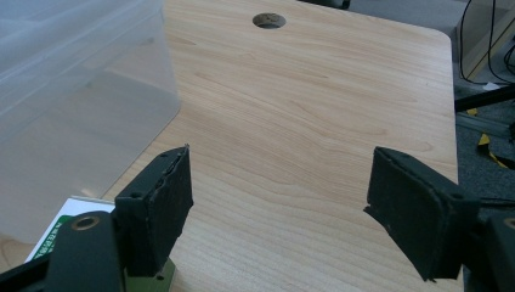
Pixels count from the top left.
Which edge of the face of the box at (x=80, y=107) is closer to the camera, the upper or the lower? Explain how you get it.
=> Normal (right, down, forward): x=0.91, y=0.37, z=-0.19
Result: Upper
